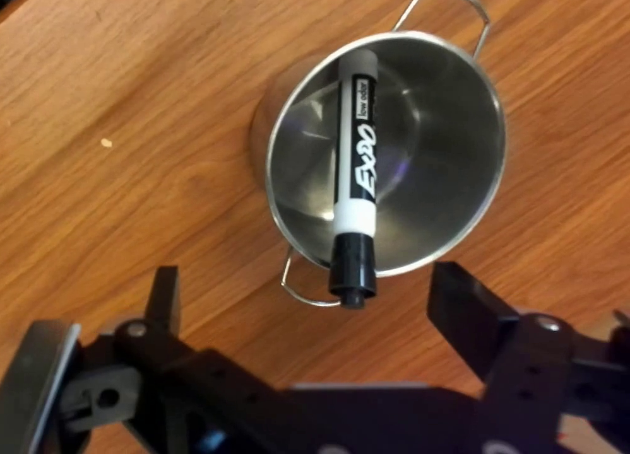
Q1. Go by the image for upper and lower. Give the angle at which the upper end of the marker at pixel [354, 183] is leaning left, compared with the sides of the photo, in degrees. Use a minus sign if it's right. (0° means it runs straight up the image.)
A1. -2

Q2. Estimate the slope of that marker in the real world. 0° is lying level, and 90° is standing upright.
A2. 30 deg

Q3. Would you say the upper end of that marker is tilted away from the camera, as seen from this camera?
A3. Yes

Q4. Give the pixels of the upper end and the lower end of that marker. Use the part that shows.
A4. [358, 50] and [351, 308]

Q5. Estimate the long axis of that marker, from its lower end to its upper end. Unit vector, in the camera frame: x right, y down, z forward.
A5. (0.04, -0.97, 0.23)

